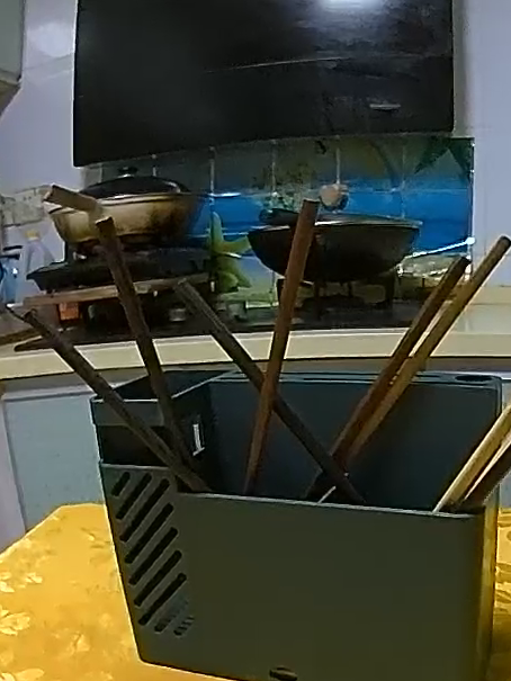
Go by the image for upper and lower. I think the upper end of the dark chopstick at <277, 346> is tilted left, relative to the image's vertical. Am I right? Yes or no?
no
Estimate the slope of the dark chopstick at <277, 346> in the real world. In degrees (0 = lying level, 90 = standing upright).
71°
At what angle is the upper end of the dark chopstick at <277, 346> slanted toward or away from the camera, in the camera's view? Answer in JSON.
{"direction": "toward", "degrees": 20}
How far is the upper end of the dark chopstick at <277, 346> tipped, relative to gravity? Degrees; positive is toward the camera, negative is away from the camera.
12
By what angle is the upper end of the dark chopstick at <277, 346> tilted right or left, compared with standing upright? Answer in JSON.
{"direction": "right", "degrees": 15}
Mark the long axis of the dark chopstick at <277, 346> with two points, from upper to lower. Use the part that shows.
<312, 199> and <248, 494>
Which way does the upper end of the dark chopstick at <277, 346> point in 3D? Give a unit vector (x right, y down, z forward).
(0.18, -0.93, -0.33)
